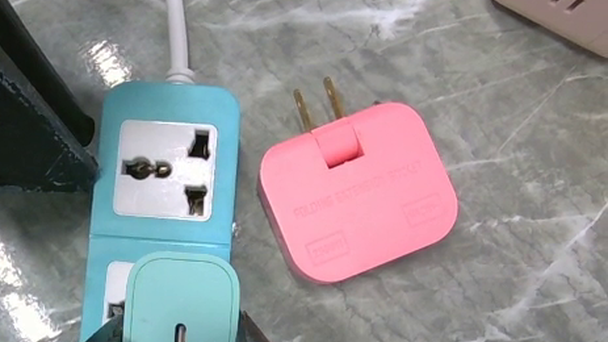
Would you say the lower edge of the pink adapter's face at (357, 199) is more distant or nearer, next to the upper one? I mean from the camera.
Nearer
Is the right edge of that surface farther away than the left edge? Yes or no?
Yes
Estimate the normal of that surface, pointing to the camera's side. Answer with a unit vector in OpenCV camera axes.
(0.16, -0.27, -0.95)
